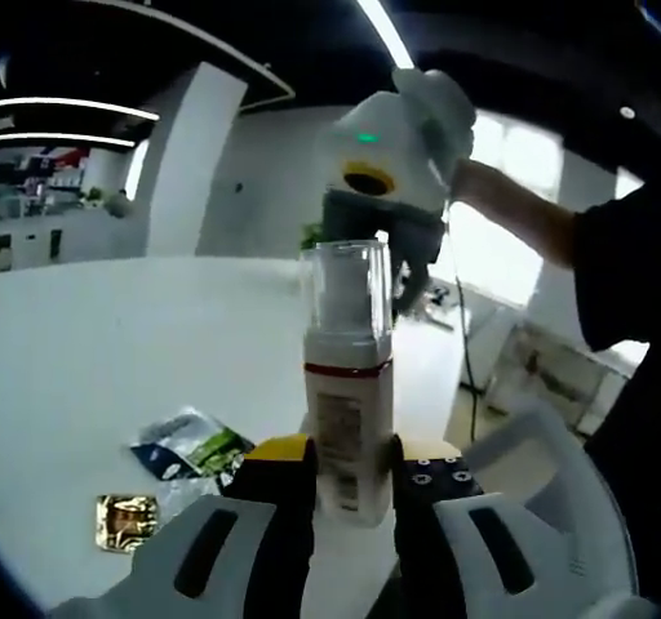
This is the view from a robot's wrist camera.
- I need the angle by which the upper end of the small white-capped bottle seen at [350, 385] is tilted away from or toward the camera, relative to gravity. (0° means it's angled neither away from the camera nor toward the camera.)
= Away from the camera by 1 degree.
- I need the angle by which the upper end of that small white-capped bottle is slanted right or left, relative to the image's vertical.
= Left by 2 degrees.
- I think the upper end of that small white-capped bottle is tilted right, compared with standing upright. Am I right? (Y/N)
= N
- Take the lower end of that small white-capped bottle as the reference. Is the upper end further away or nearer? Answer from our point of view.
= Nearer.
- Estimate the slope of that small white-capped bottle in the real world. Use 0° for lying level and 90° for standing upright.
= 72 degrees.
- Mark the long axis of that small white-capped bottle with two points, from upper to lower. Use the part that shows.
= [344, 242] and [354, 527]
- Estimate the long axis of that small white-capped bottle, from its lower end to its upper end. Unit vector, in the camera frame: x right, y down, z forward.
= x=-0.05, y=-0.98, z=-0.18
